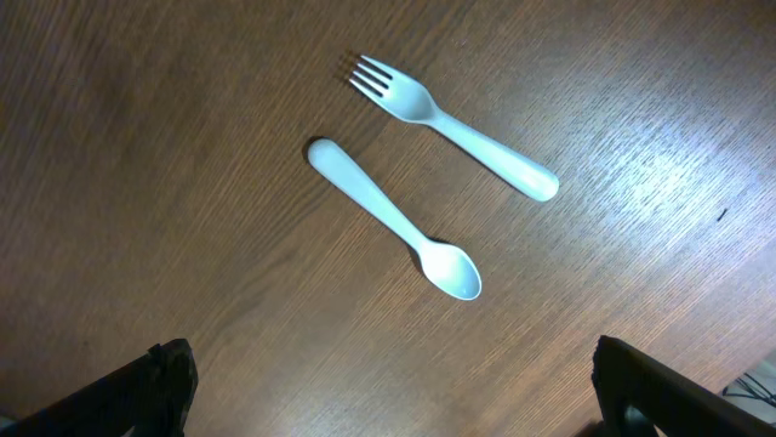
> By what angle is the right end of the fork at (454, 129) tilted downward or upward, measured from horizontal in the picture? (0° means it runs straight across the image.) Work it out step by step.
Ends: right (554, 195); left (356, 65)
Result: Down by 33 degrees
